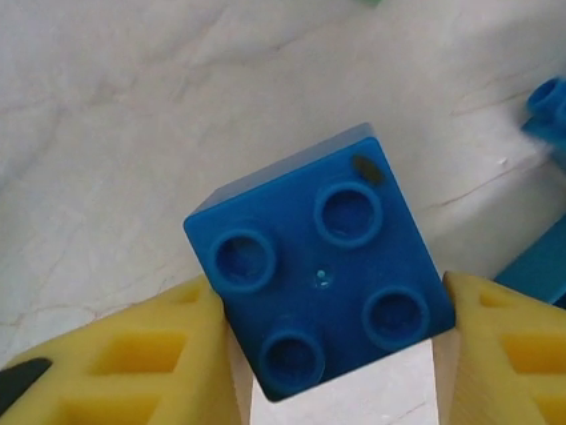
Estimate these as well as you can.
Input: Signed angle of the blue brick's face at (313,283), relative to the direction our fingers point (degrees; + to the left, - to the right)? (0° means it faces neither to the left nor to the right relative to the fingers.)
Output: 3
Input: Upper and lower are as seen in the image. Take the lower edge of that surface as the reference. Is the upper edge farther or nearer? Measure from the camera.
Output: nearer
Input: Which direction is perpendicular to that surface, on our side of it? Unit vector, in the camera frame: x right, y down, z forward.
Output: (-0.15, 0.26, -0.95)
